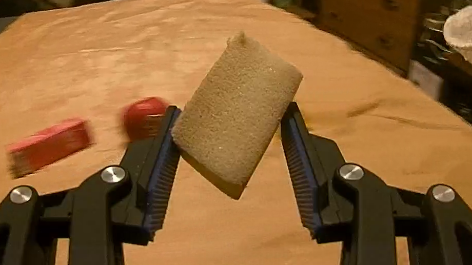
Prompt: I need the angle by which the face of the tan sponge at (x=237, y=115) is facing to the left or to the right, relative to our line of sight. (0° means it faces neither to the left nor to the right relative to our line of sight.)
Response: left by 2 deg

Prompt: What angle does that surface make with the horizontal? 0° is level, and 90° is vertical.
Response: 33 deg

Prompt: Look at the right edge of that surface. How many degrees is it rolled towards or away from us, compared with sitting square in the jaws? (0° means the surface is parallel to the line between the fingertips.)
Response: towards by 3 deg

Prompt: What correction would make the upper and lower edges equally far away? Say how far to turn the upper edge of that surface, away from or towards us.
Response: turn it towards us by 23 deg

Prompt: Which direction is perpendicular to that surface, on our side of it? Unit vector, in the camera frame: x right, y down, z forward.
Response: (-0.03, -0.34, -0.94)

